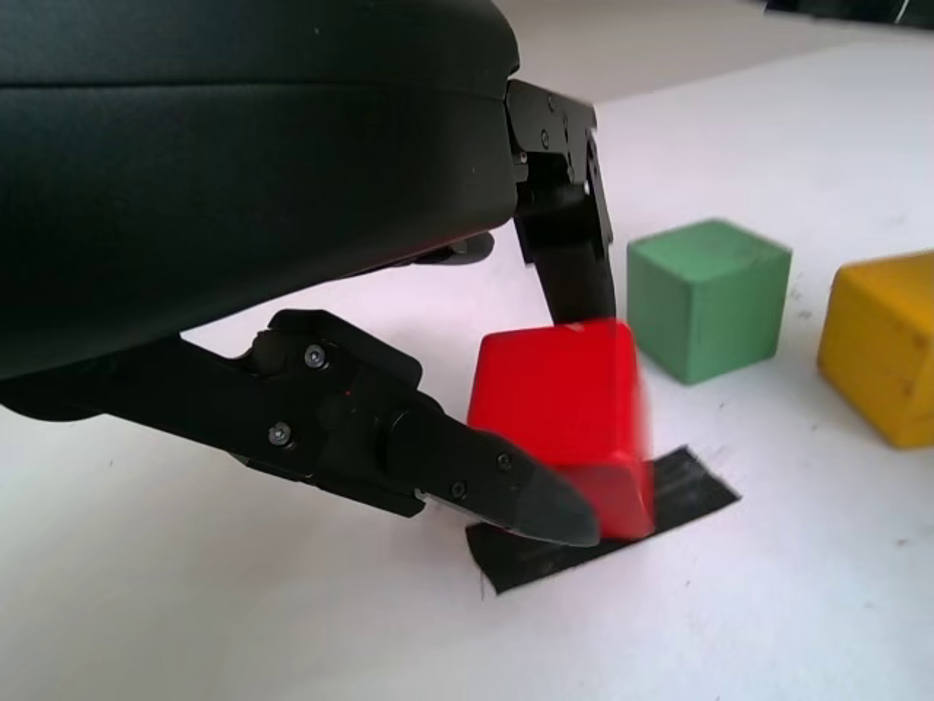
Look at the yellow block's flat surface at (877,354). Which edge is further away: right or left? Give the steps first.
Normal (right, down, forward): x=-0.97, y=0.26, z=-0.02
Result: The left edge
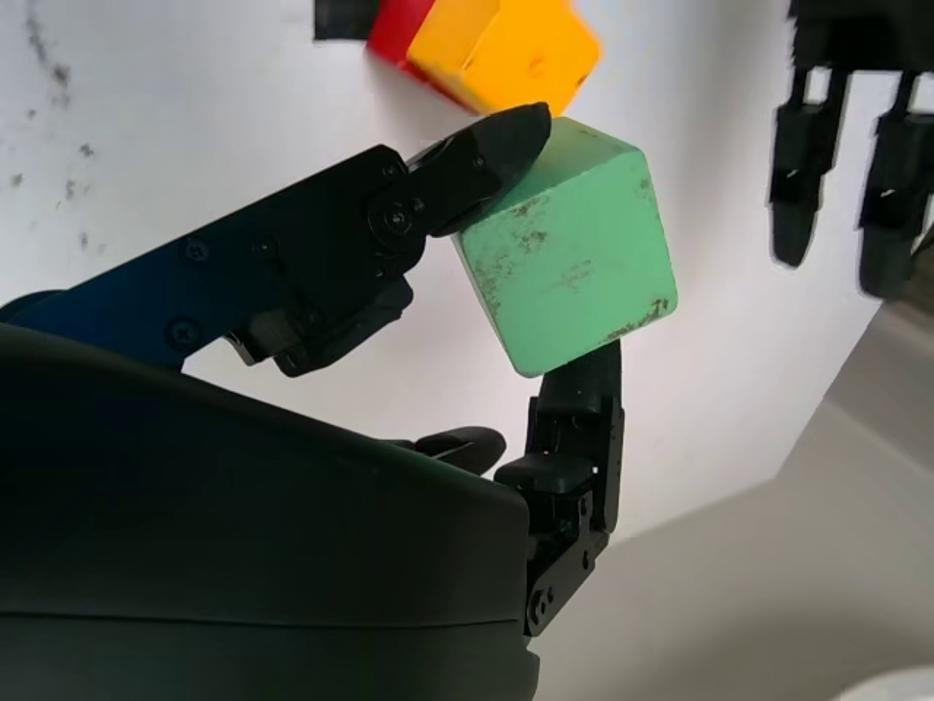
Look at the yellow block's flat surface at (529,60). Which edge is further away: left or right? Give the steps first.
Normal (right, down, forward): x=0.40, y=0.55, z=-0.74
Result: The right edge
